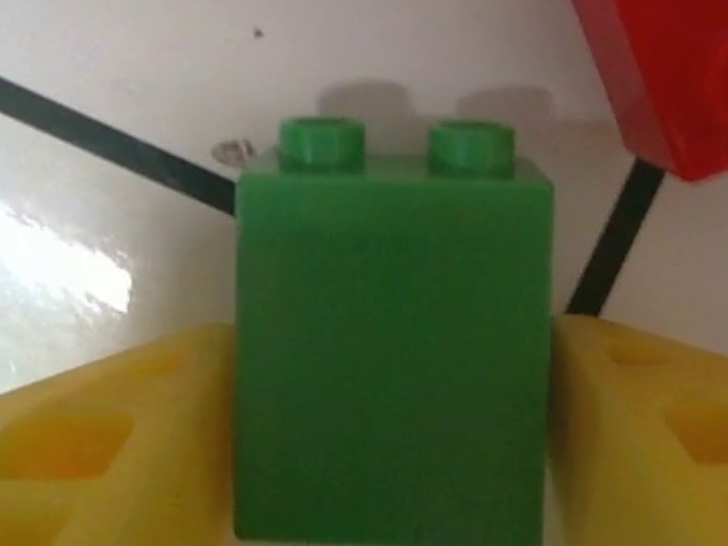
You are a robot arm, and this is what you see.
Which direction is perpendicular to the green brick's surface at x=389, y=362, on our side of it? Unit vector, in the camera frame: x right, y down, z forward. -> x=-0.03, y=0.27, z=-0.96
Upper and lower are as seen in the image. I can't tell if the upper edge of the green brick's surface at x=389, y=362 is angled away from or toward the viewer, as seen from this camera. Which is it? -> toward the viewer
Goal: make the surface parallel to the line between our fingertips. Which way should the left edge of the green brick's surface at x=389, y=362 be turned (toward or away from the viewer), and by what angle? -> 0°
